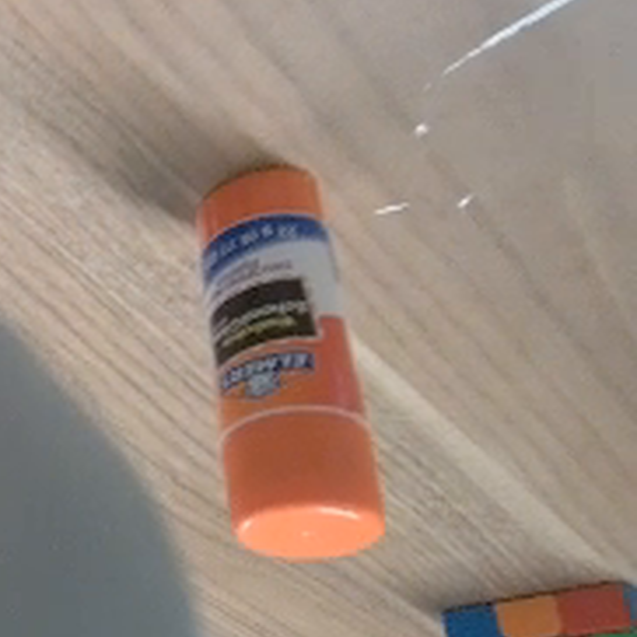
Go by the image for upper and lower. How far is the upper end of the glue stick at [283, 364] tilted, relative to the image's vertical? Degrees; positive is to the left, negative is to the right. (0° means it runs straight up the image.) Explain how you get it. Ends: upper [250, 173]; lower [316, 558]
Result: 10
